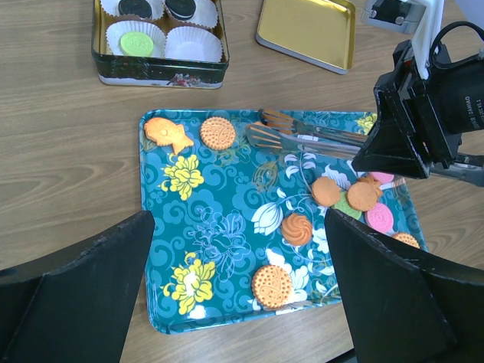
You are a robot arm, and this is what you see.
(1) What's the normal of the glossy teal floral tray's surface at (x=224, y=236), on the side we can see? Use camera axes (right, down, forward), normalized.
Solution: x=0.25, y=-0.33, z=-0.91
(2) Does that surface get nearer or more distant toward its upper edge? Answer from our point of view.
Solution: more distant
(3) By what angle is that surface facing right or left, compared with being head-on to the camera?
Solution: 11° right
